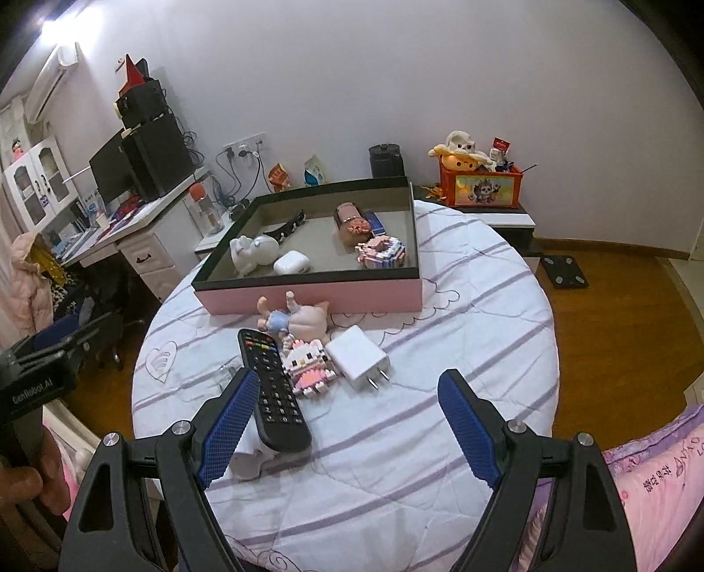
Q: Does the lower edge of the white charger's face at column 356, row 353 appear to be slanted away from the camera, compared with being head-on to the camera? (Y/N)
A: N
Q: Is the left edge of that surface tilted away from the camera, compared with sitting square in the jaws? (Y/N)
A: Y
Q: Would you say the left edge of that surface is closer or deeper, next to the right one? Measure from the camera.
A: deeper
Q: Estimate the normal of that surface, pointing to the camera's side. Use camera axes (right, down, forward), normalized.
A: x=-0.20, y=-0.72, z=-0.67
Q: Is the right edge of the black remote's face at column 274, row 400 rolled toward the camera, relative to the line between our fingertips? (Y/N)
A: N
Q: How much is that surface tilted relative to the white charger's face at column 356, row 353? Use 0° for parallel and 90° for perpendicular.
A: 50°
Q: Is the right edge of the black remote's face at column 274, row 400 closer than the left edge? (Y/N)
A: N
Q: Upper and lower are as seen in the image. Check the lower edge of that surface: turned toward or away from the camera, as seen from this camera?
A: toward
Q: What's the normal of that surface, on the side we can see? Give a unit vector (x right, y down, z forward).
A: x=0.50, y=-0.84, z=-0.22
